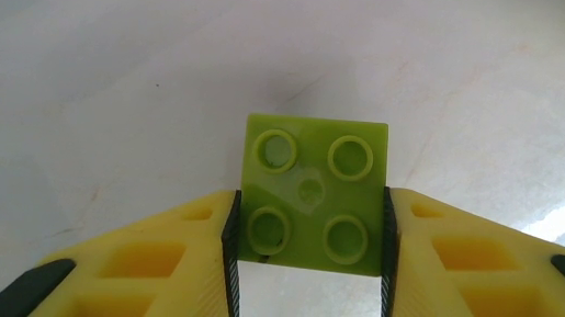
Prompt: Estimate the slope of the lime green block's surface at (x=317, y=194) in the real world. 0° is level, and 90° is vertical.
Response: 10°

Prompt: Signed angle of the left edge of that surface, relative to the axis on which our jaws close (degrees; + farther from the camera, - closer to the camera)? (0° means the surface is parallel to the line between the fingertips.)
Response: 3

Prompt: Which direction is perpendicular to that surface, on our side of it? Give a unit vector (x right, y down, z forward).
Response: x=-0.13, y=0.01, z=-0.99

